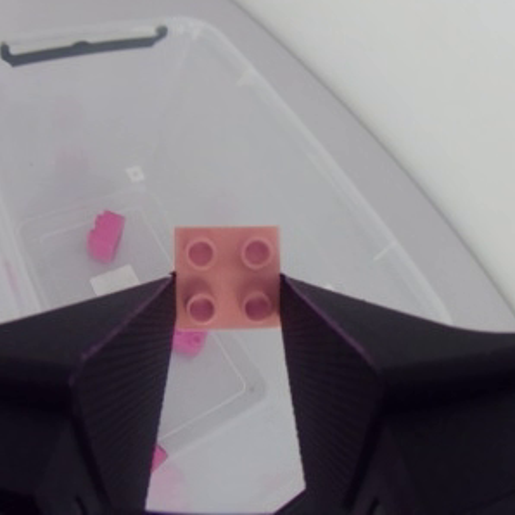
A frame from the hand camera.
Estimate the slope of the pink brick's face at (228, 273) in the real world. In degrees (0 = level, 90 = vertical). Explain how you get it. Normal (right, down, forward): (0.06, -0.11, -0.99)
Up: (0.37, -0.46, -0.81)
Result: 29 degrees
